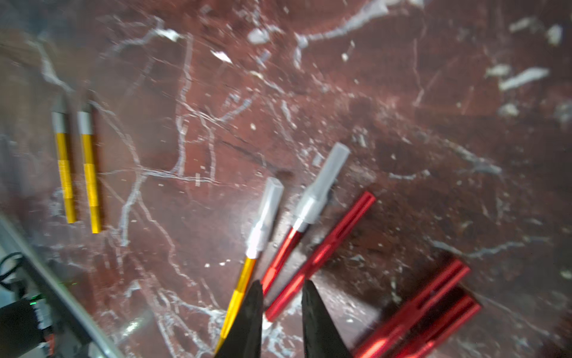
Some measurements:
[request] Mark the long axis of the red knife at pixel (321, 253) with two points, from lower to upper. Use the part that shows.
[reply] (266, 319) and (372, 193)
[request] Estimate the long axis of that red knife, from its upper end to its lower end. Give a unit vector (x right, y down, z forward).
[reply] (-0.53, 0.77, 0.35)
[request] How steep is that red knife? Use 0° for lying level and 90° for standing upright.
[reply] 1 degree
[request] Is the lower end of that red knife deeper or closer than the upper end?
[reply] deeper
